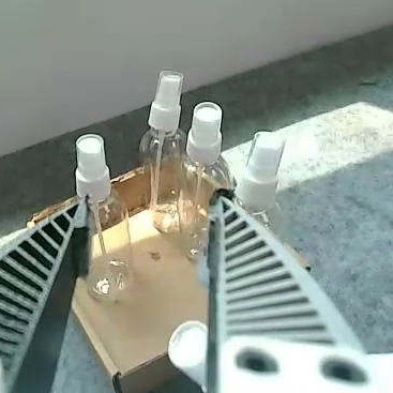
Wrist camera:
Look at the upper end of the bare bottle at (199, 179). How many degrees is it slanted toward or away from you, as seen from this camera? 54° toward
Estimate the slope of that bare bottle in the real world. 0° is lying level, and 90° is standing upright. 78°
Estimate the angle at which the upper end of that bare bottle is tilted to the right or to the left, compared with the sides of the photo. 10° right
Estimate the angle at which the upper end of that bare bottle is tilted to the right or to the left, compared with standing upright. 7° right
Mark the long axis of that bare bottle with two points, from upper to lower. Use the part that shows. (212, 102) and (186, 258)
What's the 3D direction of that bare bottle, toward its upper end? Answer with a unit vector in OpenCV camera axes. (0.10, -0.58, -0.81)
